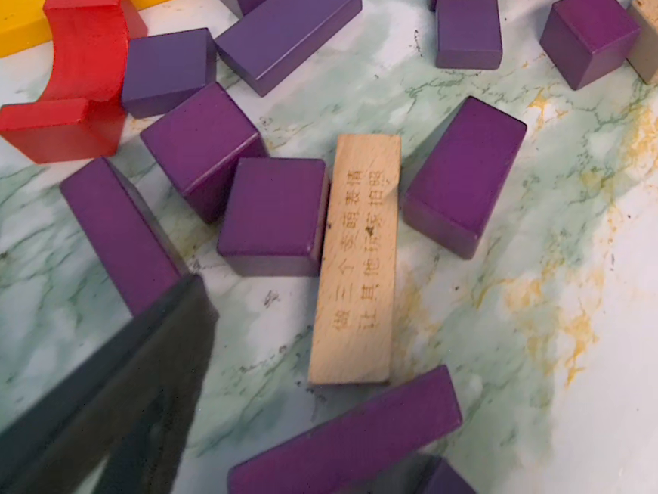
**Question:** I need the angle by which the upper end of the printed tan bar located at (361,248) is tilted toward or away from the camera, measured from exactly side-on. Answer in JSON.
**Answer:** {"direction": "away", "degrees": 15}

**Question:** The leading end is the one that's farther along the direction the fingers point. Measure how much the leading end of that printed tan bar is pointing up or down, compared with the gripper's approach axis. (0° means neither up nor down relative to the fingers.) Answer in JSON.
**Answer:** {"direction": "up", "degrees": 25}

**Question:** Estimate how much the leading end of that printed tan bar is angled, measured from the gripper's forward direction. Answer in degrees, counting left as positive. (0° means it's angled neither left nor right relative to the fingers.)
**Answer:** -1

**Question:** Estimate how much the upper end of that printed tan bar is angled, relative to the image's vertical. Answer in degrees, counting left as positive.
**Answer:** -6

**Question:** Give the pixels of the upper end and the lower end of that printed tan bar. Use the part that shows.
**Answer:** (372,133) and (347,386)

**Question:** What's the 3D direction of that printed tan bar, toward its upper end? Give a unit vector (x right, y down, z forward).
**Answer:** [0.10, -0.96, 0.25]

